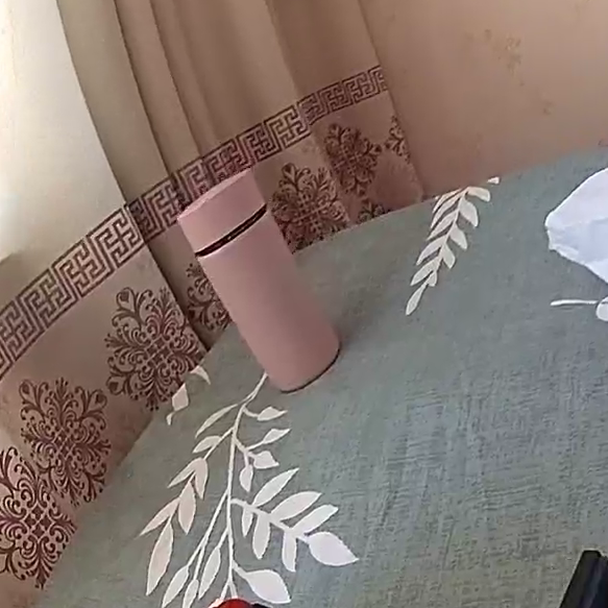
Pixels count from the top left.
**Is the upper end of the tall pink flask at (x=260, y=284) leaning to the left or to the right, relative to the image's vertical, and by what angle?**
to the left by 28°

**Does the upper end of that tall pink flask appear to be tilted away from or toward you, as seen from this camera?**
toward me

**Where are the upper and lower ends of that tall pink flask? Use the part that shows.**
(x=214, y=188) and (x=314, y=378)

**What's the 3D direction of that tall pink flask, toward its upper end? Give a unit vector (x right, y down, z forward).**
(-0.48, -0.81, -0.34)

